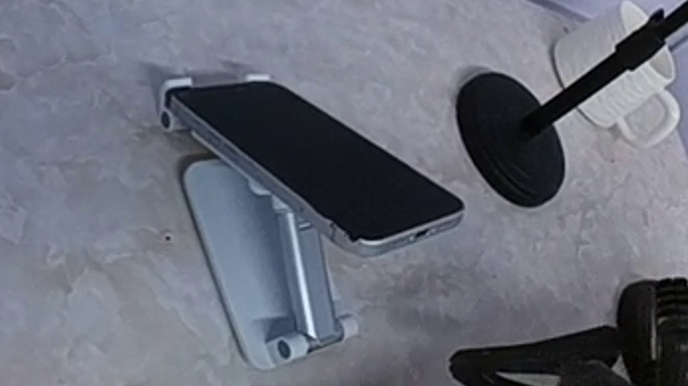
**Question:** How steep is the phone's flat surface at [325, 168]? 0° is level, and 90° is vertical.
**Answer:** 37 degrees.

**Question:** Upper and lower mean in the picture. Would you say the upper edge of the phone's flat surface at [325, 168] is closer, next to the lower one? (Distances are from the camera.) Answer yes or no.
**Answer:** No.

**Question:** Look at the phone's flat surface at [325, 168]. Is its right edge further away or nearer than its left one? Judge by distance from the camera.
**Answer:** Further away.

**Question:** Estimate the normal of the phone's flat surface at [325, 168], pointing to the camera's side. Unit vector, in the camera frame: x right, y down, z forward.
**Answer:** [0.24, -0.85, -0.46]

